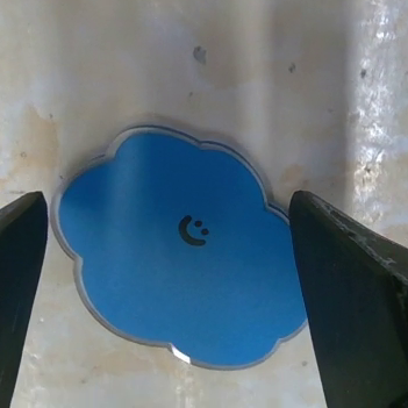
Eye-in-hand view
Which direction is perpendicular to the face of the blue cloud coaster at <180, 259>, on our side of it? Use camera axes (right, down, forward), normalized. (-0.07, 0.43, -0.90)
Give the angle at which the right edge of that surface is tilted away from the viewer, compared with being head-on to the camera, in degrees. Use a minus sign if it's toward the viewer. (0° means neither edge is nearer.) -8
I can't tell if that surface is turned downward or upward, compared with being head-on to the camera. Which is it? Downward.
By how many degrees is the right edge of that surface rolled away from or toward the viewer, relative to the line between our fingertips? 7 degrees toward the viewer.
